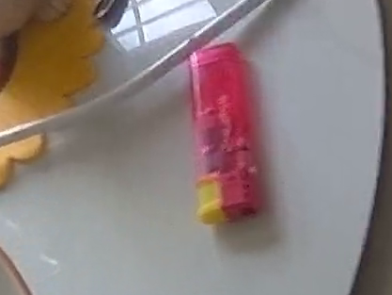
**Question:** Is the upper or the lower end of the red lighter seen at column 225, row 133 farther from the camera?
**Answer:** upper

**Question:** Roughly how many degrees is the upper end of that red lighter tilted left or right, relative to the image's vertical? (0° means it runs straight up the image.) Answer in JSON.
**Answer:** {"direction": "left", "degrees": 5}

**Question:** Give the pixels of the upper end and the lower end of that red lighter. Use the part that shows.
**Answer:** column 216, row 43 and column 231, row 222

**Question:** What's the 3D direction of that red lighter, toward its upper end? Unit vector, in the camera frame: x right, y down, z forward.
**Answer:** (-0.03, -0.81, 0.59)

